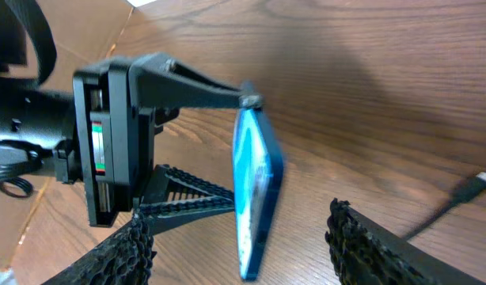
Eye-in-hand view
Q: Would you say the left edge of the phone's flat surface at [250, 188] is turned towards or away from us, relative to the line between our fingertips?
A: Away.
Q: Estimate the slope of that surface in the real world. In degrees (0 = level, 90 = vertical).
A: 46 degrees.
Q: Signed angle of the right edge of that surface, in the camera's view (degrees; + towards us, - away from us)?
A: 78
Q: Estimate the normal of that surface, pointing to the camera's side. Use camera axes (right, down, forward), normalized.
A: (-0.98, -0.09, -0.17)
